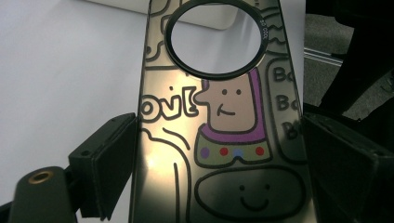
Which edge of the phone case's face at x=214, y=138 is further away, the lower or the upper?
The upper edge
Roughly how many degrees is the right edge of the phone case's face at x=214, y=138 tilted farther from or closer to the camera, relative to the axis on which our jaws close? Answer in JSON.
{"direction": "closer", "degrees": 1}
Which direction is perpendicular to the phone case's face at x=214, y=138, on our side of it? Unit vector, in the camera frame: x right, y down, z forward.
[-0.02, -0.33, -0.94]
